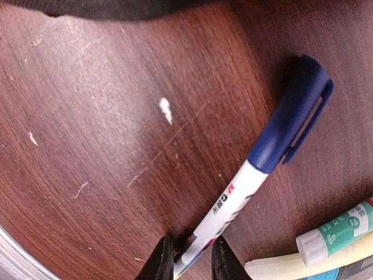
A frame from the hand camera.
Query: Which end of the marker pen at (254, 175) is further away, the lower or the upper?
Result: Lower
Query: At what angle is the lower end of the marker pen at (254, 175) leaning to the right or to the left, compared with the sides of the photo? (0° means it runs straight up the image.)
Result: 37 degrees left
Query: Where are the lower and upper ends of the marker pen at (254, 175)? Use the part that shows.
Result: (167, 272) and (324, 65)
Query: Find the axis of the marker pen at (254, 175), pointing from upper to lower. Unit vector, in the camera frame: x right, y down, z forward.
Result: [-0.45, 0.81, 0.37]
